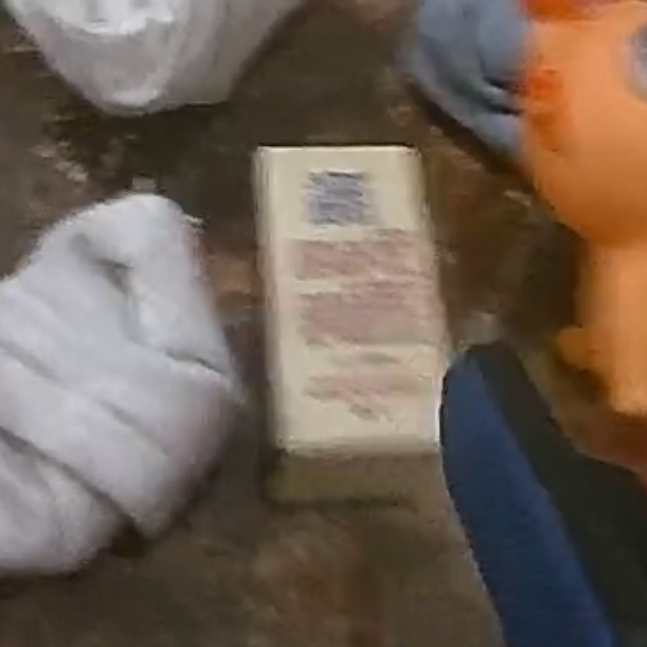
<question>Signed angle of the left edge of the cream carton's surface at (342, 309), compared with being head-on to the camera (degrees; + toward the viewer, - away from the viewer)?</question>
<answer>8</answer>
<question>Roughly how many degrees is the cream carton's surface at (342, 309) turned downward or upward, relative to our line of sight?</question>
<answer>up by 29 degrees</answer>
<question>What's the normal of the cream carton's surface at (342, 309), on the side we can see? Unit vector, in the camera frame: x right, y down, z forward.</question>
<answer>[0.10, -0.47, -0.88]</answer>
